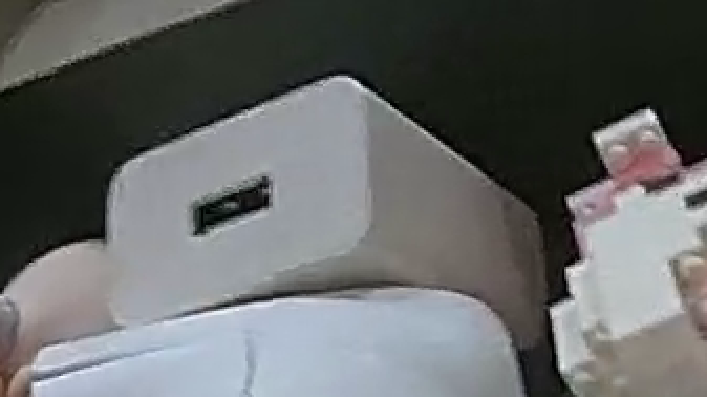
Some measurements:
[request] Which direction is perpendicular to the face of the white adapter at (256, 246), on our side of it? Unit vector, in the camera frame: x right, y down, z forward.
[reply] [-0.48, -0.51, -0.71]
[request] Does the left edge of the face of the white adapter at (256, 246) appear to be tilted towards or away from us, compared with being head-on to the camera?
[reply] away from us
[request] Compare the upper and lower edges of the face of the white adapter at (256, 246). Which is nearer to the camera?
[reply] the lower edge
